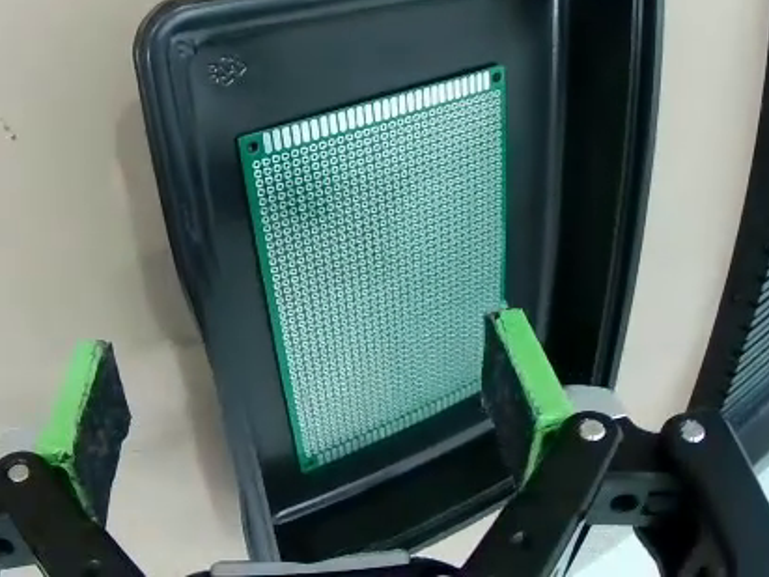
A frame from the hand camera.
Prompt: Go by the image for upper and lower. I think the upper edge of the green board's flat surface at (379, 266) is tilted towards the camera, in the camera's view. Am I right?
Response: Yes

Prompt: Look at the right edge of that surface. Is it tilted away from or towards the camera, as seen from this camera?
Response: Away

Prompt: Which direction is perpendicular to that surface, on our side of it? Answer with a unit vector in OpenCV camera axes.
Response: (0.52, 0.47, -0.71)

